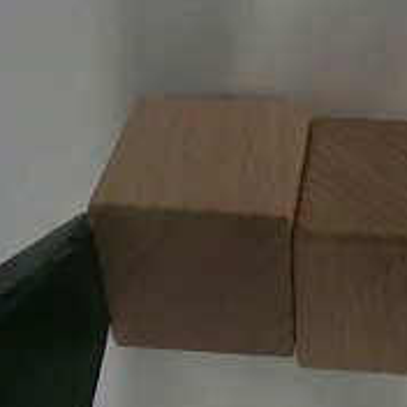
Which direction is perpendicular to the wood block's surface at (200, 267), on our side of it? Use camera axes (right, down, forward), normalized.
(-0.23, 0.58, -0.78)
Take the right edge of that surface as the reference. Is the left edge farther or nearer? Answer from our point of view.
farther
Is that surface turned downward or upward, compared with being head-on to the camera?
downward
